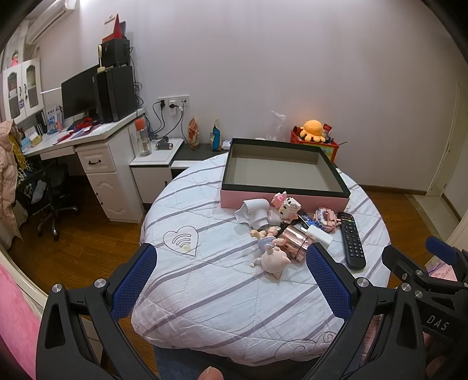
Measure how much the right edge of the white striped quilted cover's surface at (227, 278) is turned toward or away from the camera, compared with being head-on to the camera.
0 deg
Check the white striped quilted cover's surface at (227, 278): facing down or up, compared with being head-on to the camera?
Up
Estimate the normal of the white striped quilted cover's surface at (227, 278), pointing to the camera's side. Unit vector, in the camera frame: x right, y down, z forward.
(0.02, -0.78, -0.63)
